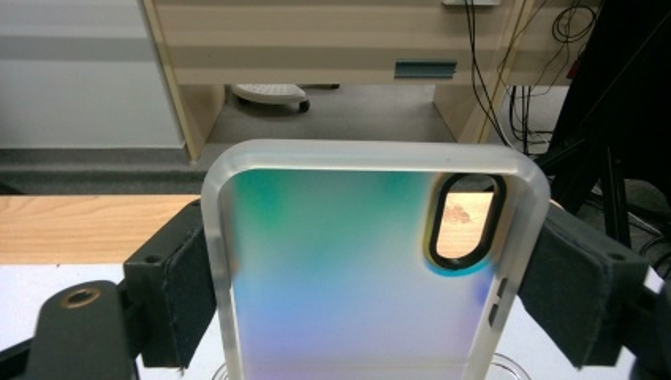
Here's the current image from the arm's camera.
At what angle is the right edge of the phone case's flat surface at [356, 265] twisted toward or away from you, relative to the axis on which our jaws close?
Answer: Away from me by 3 degrees
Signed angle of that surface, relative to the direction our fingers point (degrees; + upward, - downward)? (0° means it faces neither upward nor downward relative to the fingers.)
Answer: -8
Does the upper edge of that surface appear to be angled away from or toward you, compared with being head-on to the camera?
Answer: Toward me
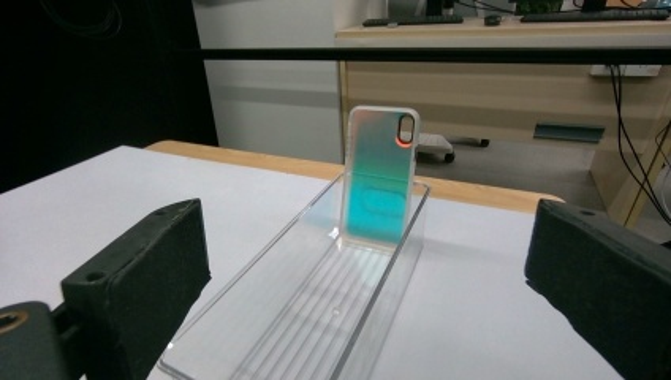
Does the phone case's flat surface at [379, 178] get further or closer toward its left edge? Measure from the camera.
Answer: Further
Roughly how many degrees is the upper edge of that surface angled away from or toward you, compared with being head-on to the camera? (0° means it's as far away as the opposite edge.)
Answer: Toward me by 8 degrees
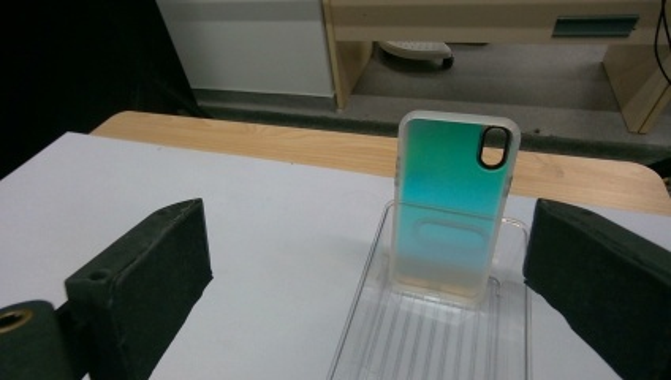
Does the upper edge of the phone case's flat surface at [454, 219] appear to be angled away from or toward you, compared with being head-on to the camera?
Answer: Toward me
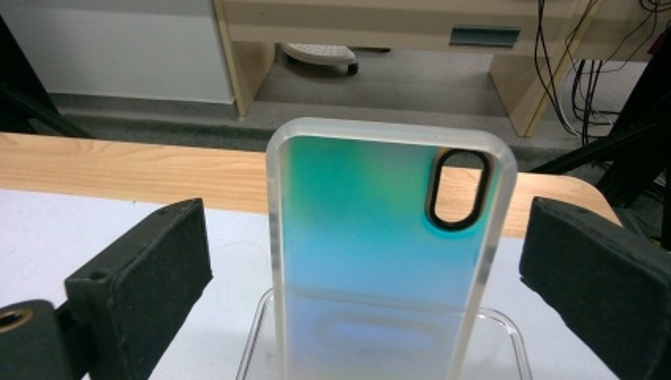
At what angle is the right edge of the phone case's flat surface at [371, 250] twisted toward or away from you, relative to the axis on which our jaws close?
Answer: Toward me by 5 degrees
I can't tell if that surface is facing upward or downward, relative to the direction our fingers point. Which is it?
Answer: Downward
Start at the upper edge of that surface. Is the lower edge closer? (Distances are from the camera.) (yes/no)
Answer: No
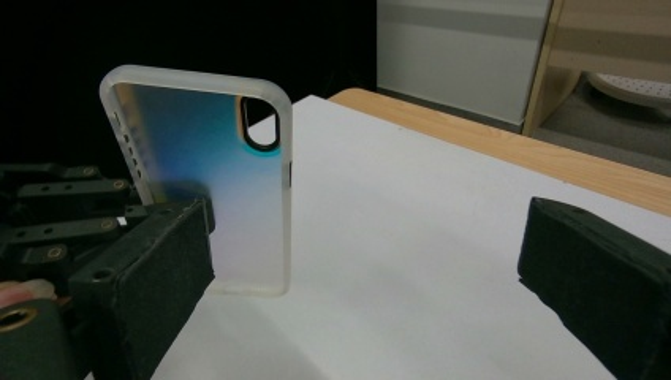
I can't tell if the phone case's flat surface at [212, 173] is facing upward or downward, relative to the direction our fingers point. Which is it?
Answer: Downward
